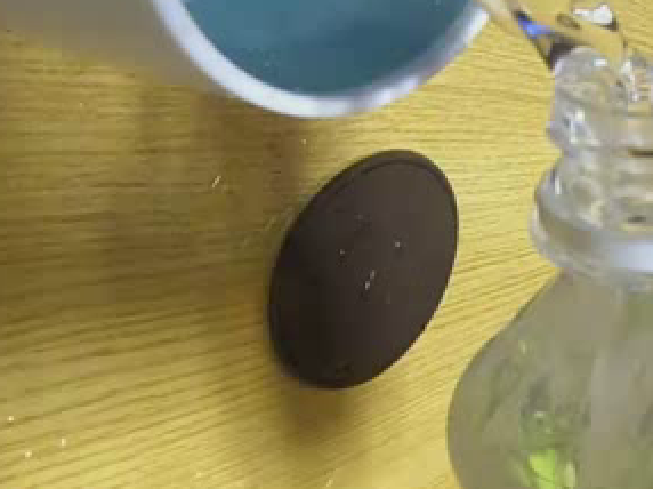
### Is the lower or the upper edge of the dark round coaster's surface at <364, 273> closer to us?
the upper edge

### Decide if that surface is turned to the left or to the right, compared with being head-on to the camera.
right

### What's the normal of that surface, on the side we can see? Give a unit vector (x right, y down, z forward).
x=0.62, y=0.35, z=-0.70

